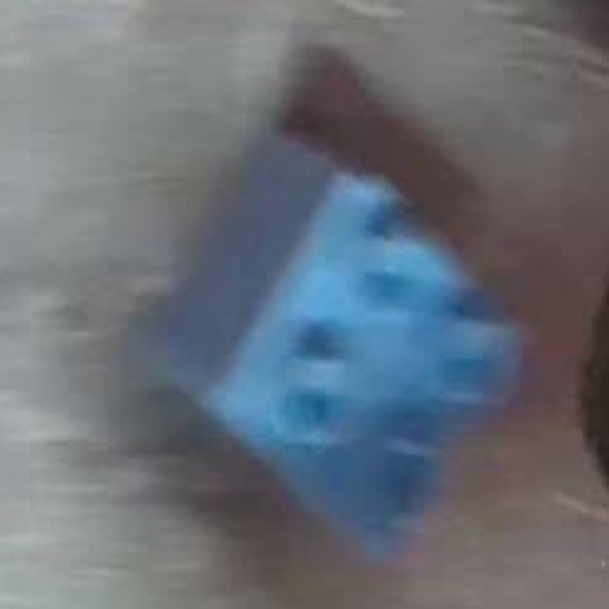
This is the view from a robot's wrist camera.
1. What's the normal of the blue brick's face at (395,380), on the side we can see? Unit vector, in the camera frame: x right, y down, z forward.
[0.54, 0.26, -0.80]
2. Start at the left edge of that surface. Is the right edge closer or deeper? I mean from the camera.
Deeper.
